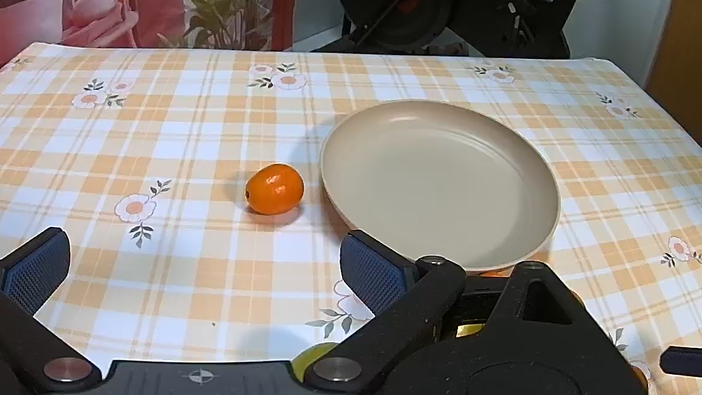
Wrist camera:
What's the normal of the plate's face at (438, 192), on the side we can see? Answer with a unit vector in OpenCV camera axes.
(0.14, -0.70, -0.70)
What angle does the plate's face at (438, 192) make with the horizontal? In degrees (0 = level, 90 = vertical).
2°
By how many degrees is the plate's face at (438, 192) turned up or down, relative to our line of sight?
Up by 47°
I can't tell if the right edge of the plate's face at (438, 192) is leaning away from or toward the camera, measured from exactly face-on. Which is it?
Away from the camera
